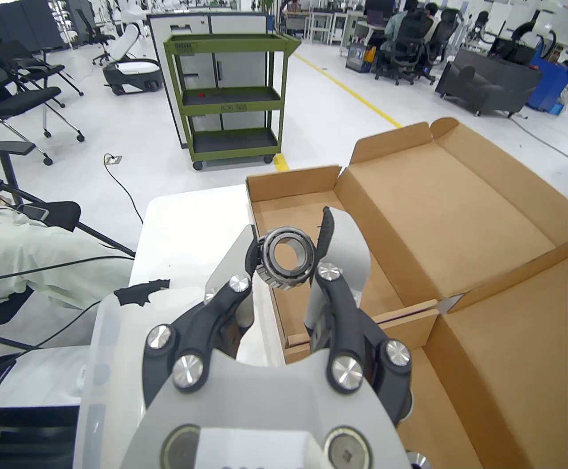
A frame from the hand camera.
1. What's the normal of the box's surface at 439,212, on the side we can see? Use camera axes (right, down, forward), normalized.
x=-0.20, y=-0.55, z=-0.81
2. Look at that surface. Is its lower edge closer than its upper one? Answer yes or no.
yes
